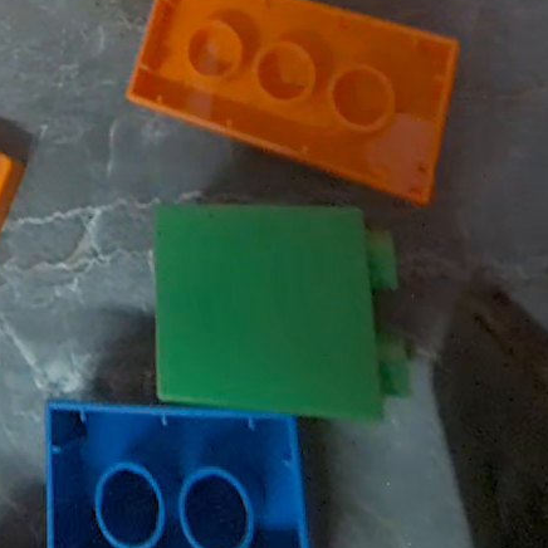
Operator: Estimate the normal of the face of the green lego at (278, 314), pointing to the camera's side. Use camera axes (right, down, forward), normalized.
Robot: x=-0.12, y=-0.01, z=-0.99
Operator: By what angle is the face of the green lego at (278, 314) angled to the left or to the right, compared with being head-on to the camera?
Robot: Left by 7°.
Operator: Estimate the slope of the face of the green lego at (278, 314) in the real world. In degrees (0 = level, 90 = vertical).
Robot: 1°.
